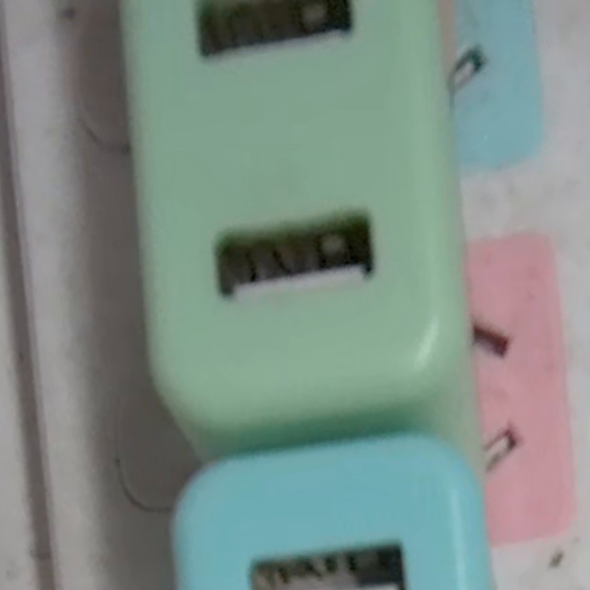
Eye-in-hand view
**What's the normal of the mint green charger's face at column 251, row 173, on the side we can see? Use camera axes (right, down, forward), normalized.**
[-0.19, -0.46, -0.87]

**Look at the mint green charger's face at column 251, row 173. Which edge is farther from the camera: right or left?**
left

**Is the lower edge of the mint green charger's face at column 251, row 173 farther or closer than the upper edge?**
closer

